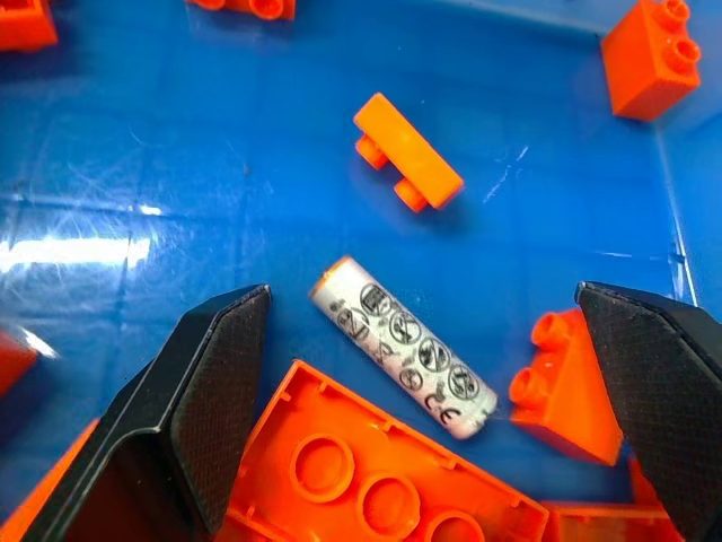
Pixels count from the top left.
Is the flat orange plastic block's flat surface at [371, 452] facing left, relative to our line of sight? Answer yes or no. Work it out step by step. Normal (right, down, forward): (0.20, -0.34, -0.92)
Result: No.
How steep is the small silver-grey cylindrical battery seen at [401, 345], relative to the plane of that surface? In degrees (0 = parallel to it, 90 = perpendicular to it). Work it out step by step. Ends: right [487, 422]; left [322, 275]
Axis, left to right (right, down, forward): (0.75, 0.66, -0.06)
Other normal: (0.20, -0.34, -0.92)
Result: 1°.
